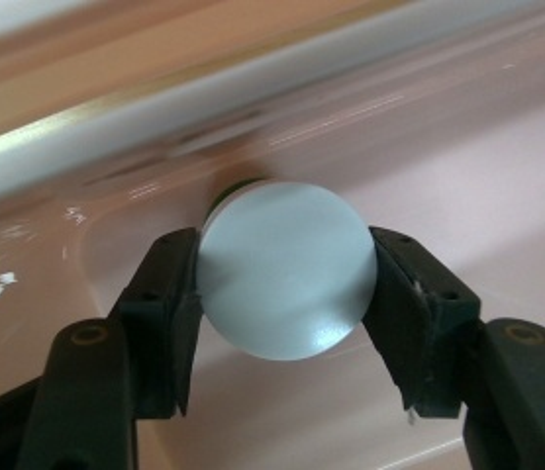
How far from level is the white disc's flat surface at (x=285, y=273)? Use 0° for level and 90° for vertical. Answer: 5°
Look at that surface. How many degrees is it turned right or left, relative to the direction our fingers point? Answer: 2° right
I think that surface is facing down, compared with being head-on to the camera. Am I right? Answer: yes
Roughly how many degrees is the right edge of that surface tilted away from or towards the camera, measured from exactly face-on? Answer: 8° away from the camera
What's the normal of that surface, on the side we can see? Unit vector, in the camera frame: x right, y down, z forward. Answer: x=0.10, y=0.11, z=-0.99
